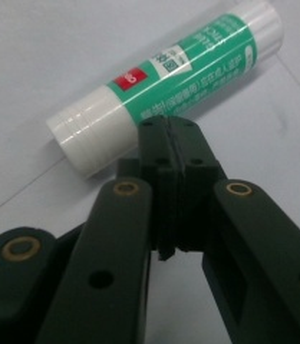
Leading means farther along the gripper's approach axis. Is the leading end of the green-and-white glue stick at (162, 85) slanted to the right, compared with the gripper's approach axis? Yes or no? Yes
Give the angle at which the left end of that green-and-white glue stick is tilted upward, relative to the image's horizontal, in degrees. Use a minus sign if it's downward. -31
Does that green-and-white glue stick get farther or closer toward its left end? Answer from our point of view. Closer
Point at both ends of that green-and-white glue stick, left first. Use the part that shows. (62, 147) and (278, 15)
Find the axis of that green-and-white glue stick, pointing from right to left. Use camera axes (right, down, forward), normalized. x=-0.82, y=0.54, z=-0.17
